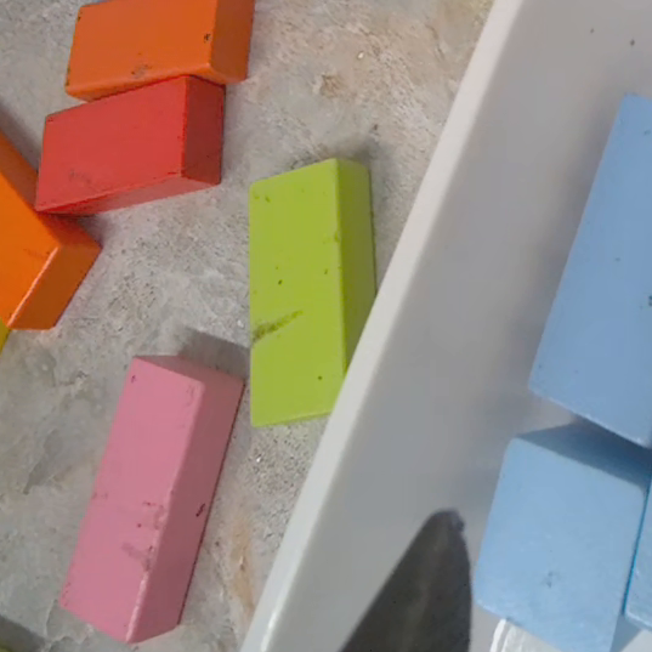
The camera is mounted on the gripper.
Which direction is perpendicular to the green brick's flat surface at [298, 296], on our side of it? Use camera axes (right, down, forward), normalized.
x=-0.63, y=-0.04, z=-0.78
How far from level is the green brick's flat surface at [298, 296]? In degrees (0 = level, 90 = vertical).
1°
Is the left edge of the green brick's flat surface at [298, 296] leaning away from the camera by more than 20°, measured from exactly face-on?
yep
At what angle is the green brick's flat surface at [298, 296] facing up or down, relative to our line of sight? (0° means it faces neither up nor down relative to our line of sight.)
5° up
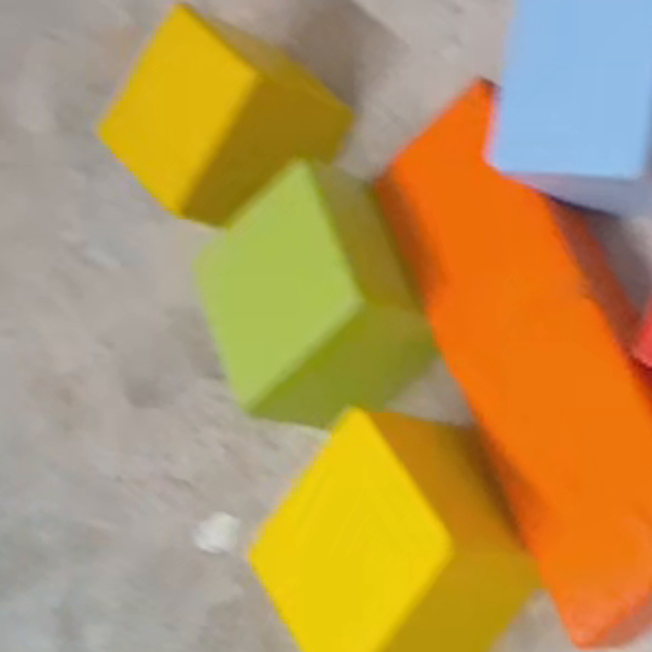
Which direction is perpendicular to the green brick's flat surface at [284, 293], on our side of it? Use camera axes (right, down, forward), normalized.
x=-0.68, y=-0.16, z=-0.72
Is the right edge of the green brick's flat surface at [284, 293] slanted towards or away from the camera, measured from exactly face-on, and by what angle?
45° towards
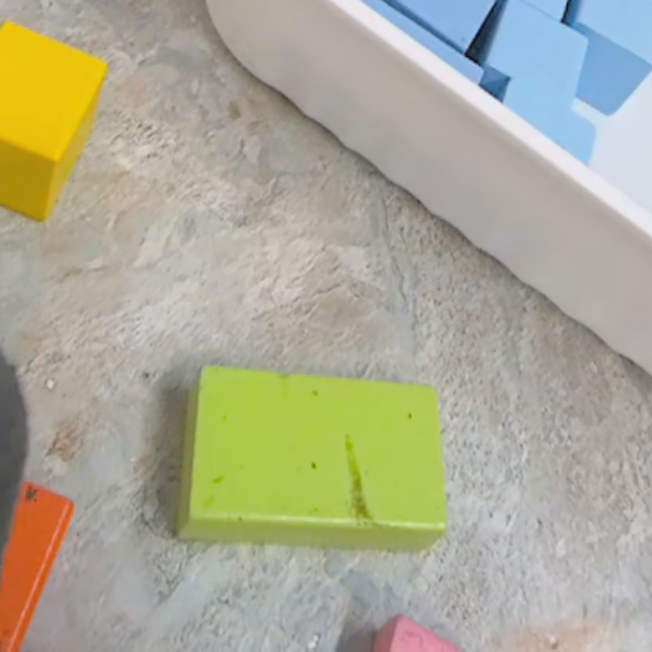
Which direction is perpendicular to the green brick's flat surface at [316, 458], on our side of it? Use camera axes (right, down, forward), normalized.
x=0.28, y=-0.38, z=-0.88
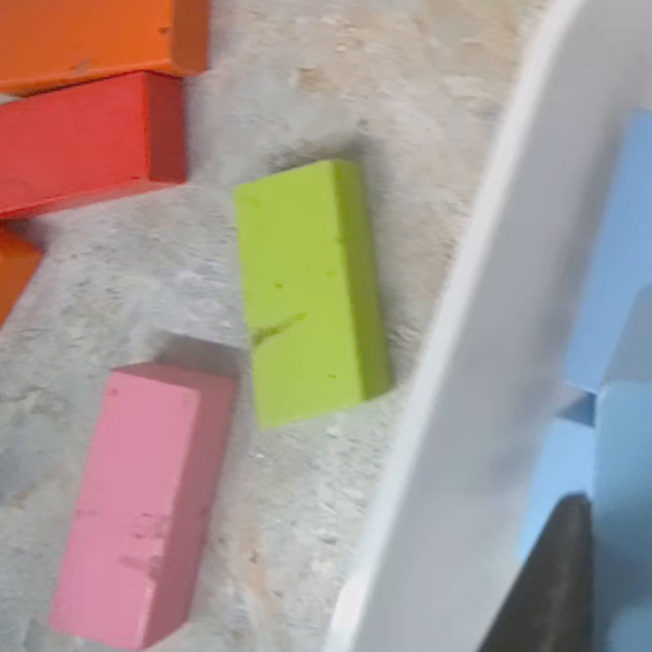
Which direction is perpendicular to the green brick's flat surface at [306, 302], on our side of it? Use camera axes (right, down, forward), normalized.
x=-0.55, y=0.06, z=-0.83
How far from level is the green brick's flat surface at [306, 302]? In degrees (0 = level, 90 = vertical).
0°
